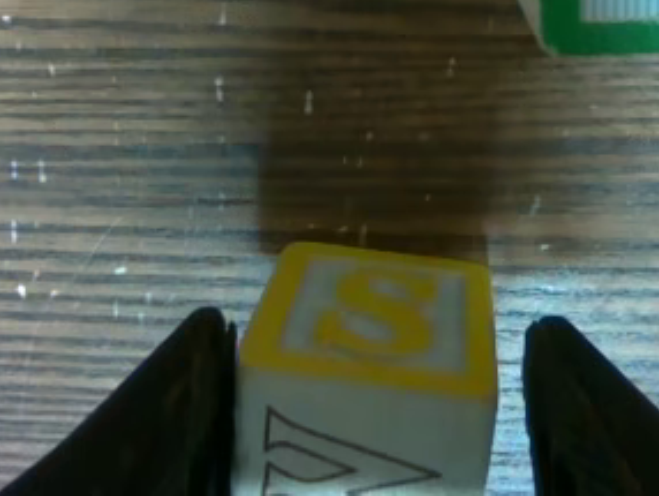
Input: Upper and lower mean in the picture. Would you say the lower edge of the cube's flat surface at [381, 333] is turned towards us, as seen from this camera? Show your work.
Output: Normal (right, down, forward): x=0.04, y=-0.83, z=-0.55
Result: Yes.
